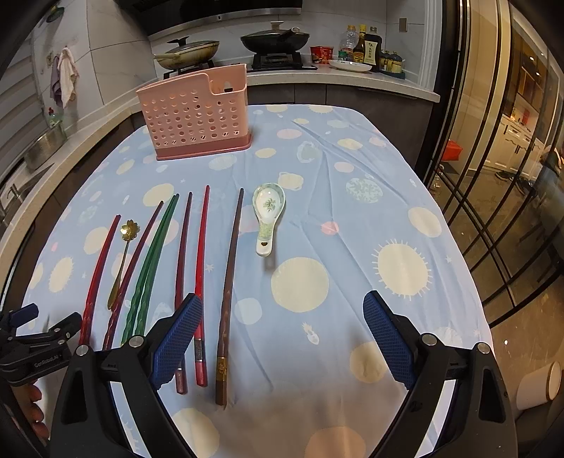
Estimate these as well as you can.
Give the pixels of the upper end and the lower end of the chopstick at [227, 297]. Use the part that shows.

[242, 188] and [221, 406]

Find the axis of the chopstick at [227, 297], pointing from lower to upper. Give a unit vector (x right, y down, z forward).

[-0.03, -0.75, 0.66]

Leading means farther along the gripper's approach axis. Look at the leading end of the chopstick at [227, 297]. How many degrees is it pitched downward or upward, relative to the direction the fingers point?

Upward by 36 degrees

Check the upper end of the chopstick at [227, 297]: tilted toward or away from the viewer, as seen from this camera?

Away from the viewer

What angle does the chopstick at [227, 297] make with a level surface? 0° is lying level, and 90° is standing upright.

0 degrees

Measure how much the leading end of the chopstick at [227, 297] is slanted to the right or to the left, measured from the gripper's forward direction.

To the left by 2 degrees

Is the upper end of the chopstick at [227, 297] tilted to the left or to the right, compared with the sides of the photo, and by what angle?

To the right by 6 degrees

